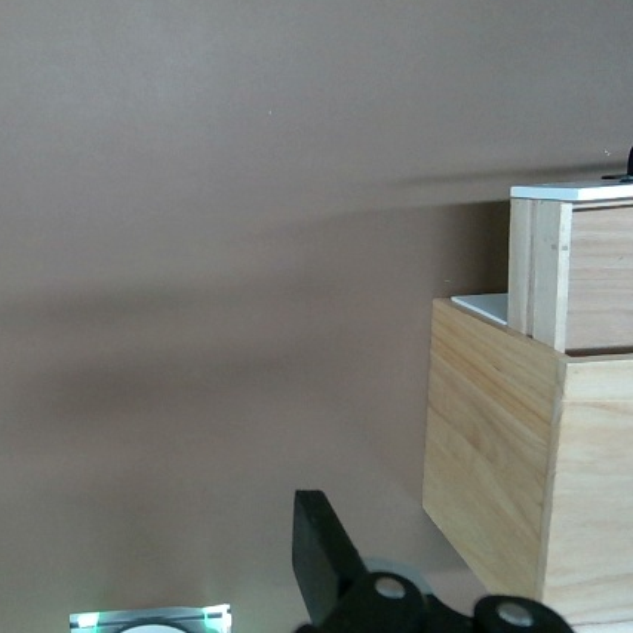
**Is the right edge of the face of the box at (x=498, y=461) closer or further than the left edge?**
closer

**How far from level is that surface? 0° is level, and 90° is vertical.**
88 deg

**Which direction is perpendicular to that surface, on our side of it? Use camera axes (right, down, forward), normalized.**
x=-0.97, y=0.02, z=-0.26

